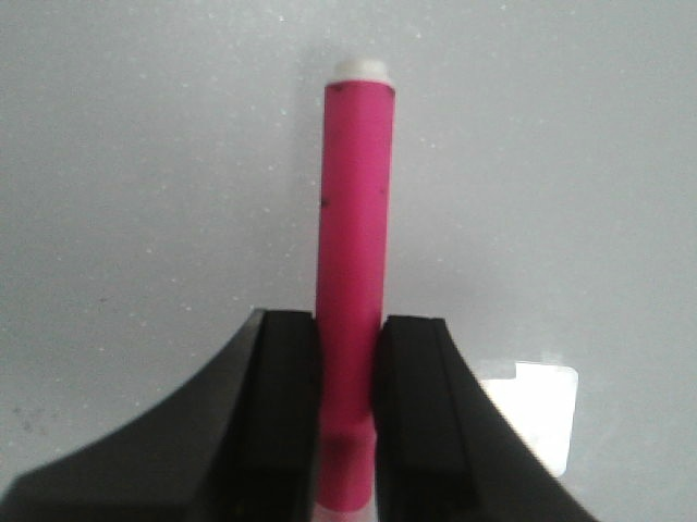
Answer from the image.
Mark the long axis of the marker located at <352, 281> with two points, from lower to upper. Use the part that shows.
<341, 521> and <362, 59>

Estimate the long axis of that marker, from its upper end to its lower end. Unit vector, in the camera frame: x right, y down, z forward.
(-0.04, 0.98, 0.20)

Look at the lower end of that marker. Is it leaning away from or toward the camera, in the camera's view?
Away.

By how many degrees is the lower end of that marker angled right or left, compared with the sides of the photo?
Left by 3°.

